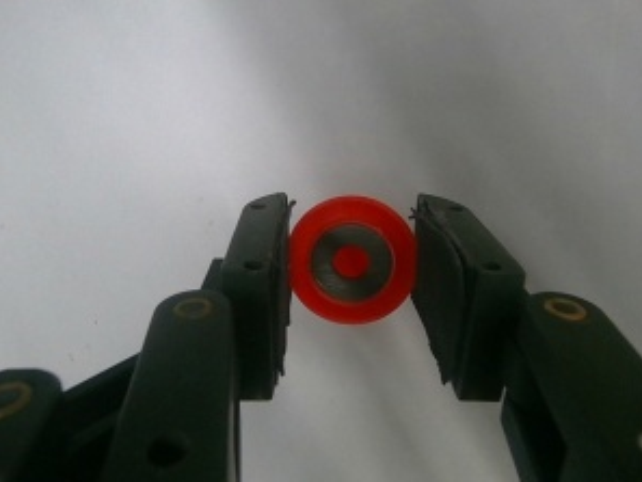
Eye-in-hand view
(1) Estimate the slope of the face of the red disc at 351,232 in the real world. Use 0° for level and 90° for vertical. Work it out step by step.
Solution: Normal (right, down, forward): (-0.06, 0.30, -0.95)
Up: (-0.05, 0.01, -1.00)
Result: 17 deg
